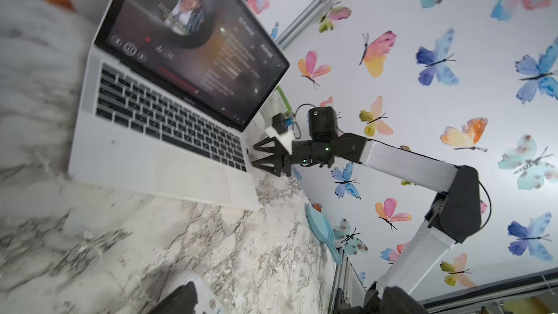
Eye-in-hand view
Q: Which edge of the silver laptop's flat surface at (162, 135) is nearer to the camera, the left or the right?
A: the left edge
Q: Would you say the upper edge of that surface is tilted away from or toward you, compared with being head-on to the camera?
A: away from me
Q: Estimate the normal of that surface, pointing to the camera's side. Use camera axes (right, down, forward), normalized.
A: x=0.79, y=-0.48, z=-0.38
